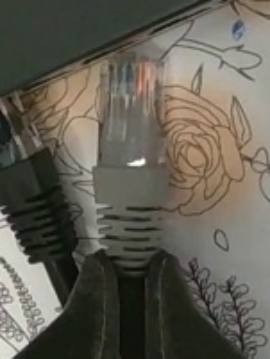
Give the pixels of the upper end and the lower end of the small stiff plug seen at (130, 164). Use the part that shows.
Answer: (128, 52) and (131, 275)
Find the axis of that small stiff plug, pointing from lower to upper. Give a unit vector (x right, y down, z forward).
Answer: [-0.01, -1.00, -0.05]
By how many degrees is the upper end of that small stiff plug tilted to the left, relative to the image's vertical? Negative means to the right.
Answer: 1
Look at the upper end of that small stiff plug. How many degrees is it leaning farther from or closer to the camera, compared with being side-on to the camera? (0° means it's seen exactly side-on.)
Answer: Closer to the camera by 2 degrees.
